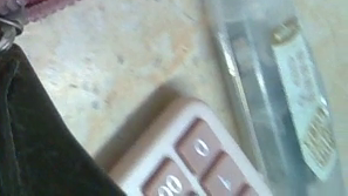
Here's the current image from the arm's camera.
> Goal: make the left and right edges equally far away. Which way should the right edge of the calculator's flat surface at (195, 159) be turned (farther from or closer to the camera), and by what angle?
Turn it closer to the camera by 45 deg.
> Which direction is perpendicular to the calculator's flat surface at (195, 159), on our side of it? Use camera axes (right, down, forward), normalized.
(0.68, 0.05, -0.73)
